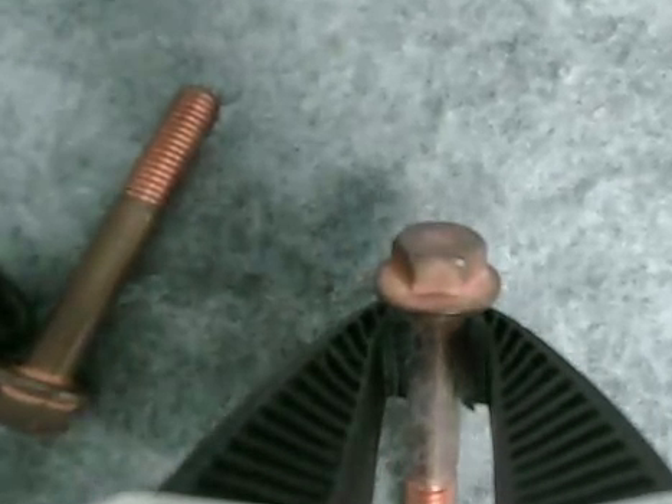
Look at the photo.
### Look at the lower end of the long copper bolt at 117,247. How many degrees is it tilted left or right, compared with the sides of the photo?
28 deg left.

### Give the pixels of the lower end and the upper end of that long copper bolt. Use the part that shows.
19,430 and 204,88

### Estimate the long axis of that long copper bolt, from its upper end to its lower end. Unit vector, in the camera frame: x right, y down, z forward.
[-0.38, 0.91, -0.15]

